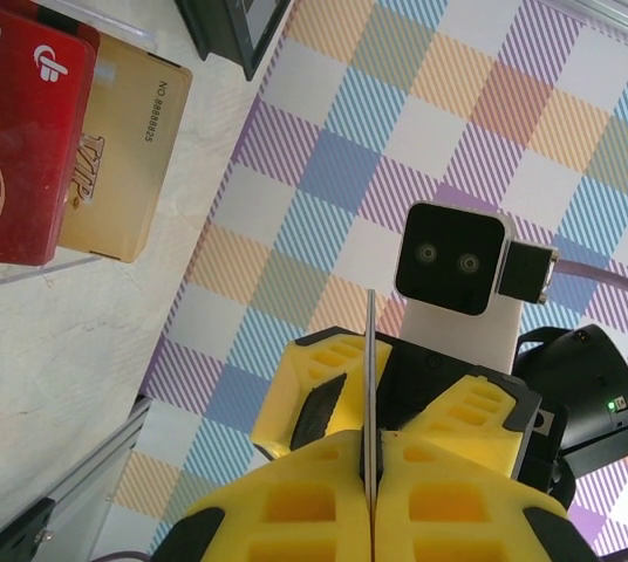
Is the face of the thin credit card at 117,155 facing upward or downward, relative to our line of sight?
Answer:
Downward
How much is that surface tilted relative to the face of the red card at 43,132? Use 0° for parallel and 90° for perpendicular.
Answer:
17 degrees
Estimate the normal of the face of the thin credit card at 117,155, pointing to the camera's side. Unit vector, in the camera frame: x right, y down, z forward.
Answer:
x=0.19, y=0.45, z=-0.87
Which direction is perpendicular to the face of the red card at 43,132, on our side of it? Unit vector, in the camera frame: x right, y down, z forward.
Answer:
x=0.45, y=0.50, z=-0.73
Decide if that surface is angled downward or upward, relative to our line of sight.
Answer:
Downward
